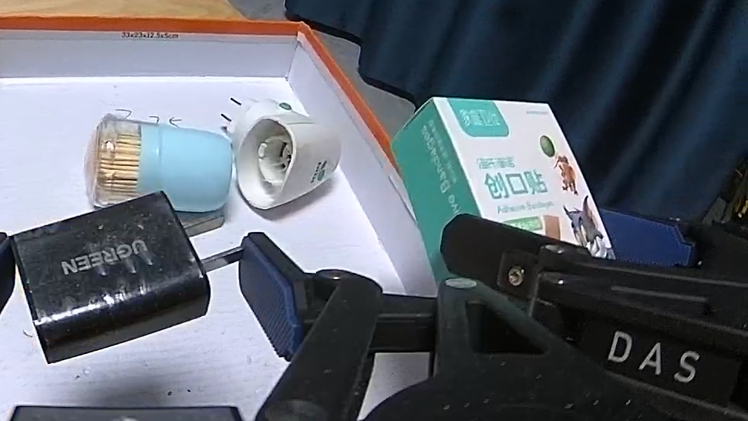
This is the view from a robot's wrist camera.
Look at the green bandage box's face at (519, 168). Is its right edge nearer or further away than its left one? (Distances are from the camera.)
Further away.
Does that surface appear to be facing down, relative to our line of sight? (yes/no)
No.
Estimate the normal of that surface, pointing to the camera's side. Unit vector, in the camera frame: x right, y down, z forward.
x=0.47, y=-0.46, z=-0.75
